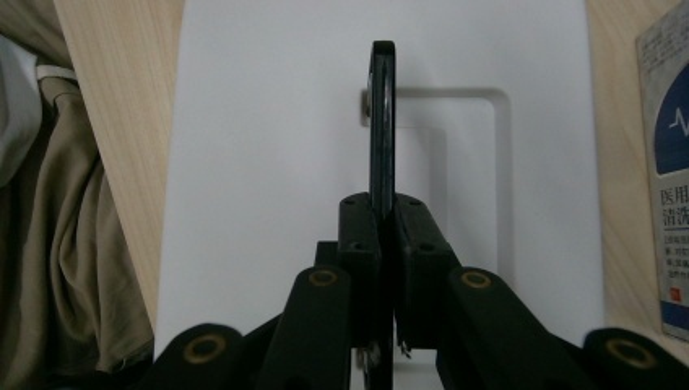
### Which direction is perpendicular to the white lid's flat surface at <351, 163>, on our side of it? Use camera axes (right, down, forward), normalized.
(-0.08, -0.02, -1.00)

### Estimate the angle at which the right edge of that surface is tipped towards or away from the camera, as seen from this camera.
towards the camera by 4°

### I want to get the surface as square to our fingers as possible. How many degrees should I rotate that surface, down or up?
turn it down by 19°

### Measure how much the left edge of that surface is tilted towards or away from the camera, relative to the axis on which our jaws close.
away from the camera by 5°

